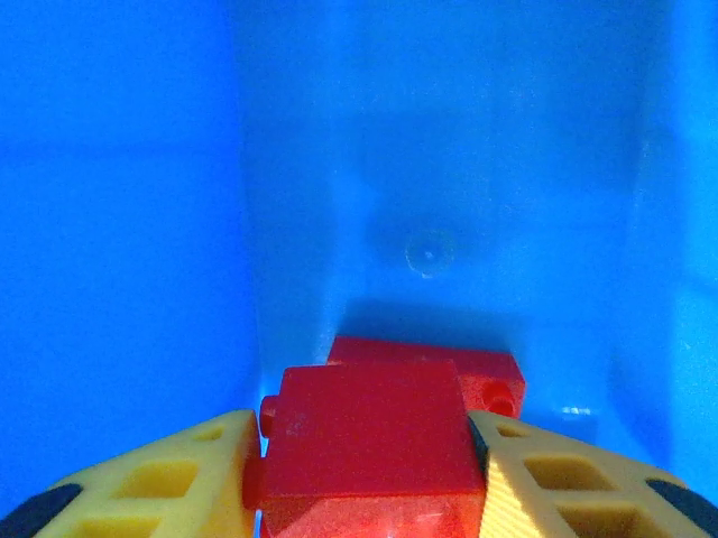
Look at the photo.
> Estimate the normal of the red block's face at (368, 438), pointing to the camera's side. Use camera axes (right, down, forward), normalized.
x=-0.03, y=-0.82, z=-0.57
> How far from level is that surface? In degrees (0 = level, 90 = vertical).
71°.
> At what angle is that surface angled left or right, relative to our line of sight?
Left by 1°.
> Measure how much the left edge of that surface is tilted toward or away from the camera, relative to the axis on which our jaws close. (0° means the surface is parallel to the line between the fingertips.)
Away from the camera by 1°.
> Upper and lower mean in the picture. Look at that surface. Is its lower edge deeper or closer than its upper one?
Closer.
